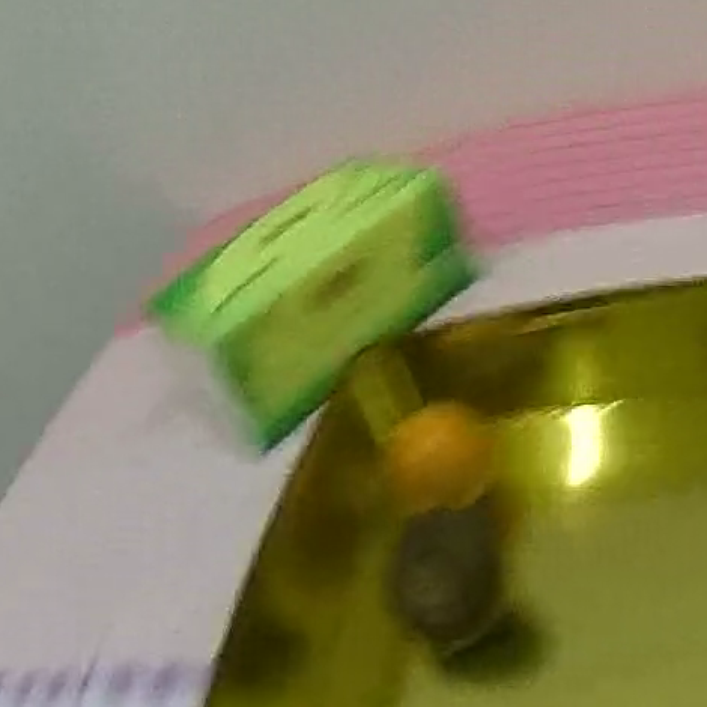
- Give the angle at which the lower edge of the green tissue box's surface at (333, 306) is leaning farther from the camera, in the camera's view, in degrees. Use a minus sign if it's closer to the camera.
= 11
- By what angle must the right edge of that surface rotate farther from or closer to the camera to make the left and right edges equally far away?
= Turn it 28° closer to the camera
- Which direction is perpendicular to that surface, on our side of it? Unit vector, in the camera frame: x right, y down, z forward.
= [0.49, 0.21, -0.85]
